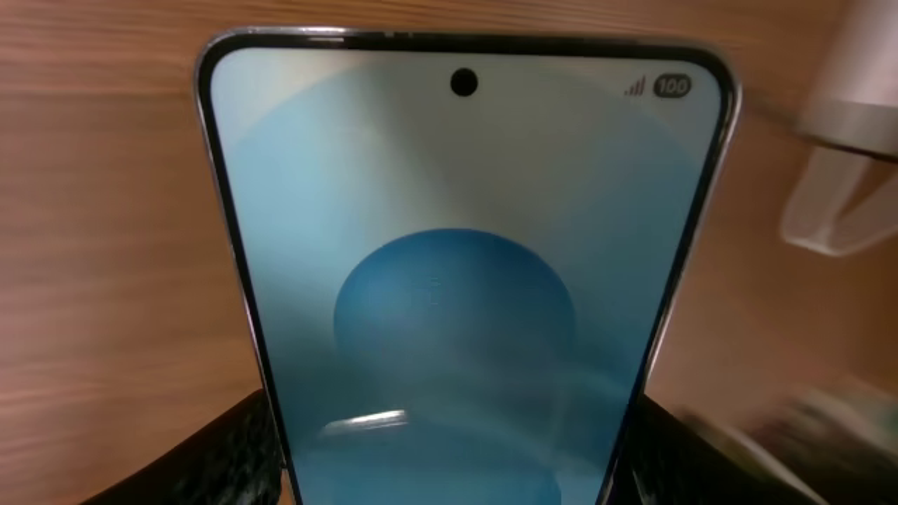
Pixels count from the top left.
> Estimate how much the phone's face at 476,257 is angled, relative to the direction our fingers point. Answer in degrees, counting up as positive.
-1
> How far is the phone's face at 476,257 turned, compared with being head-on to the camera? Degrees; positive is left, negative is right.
-3
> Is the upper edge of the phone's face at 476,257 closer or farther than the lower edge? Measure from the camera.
closer
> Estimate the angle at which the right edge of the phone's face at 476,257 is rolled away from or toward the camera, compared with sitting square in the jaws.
0°
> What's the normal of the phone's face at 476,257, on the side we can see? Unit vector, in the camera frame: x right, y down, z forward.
x=0.00, y=0.45, z=-0.89
